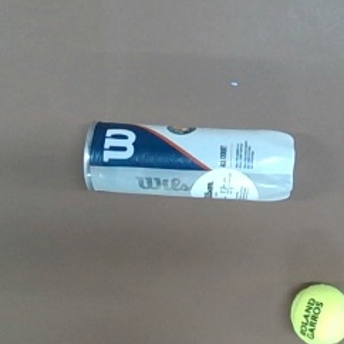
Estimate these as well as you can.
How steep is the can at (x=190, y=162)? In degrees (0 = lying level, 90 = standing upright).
2 degrees
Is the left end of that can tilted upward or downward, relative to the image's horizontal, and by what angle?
3 degrees up
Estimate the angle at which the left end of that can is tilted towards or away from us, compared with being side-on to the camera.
3 degrees away
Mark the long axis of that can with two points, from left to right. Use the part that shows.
(x=84, y=157) and (x=294, y=168)
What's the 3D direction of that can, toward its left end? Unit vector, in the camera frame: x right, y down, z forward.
(-0.99, -0.05, 0.09)
